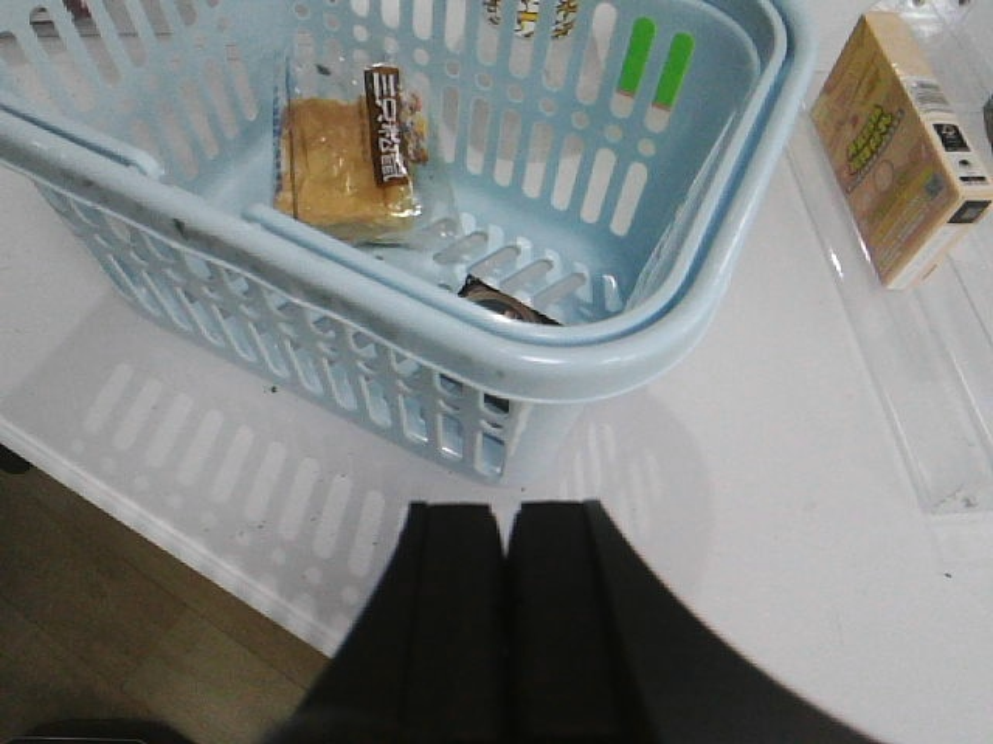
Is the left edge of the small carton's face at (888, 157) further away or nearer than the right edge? Further away.
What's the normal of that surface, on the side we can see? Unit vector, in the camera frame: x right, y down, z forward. x=-0.99, y=0.04, z=-0.12
